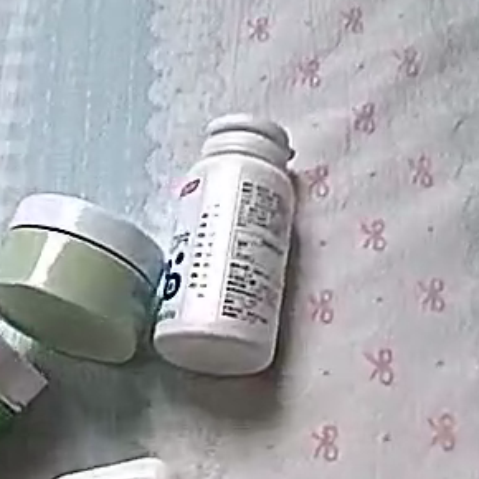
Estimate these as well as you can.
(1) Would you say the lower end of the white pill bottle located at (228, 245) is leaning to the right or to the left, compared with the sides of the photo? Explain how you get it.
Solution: Ends: lower (203, 373); upper (252, 116)
Result: left
